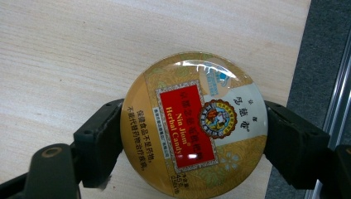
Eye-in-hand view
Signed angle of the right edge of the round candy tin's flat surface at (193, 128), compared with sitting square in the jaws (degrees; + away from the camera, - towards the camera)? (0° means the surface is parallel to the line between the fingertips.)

-1

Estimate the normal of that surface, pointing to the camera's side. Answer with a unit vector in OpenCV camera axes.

[-0.02, -0.04, -1.00]

